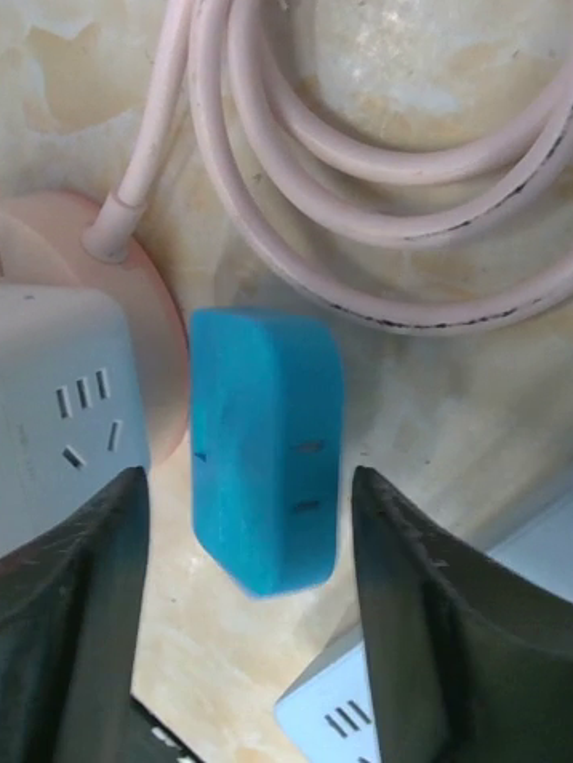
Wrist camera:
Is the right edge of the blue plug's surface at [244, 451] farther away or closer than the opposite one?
Closer.
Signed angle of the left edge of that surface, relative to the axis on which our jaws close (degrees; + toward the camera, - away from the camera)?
-54
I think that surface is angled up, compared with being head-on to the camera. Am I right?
No.
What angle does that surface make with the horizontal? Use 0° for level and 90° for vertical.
22 degrees.
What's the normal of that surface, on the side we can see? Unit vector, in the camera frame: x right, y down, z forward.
x=-0.79, y=0.11, z=-0.60
